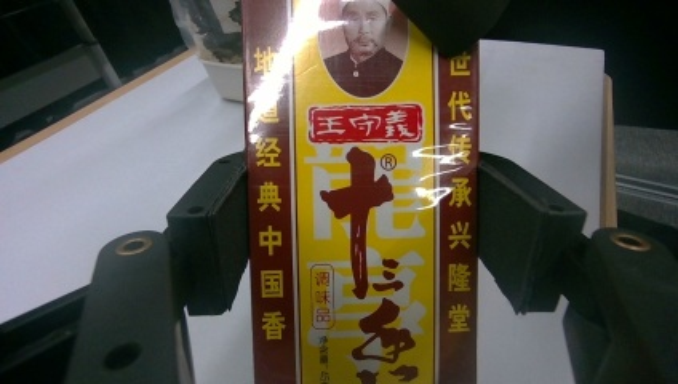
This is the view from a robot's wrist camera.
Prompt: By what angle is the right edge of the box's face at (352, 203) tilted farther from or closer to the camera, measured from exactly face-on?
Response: farther by 3 degrees

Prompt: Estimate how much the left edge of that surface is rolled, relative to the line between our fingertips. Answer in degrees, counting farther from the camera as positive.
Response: 0

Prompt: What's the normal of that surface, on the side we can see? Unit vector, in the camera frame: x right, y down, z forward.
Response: x=0.01, y=-0.02, z=-1.00

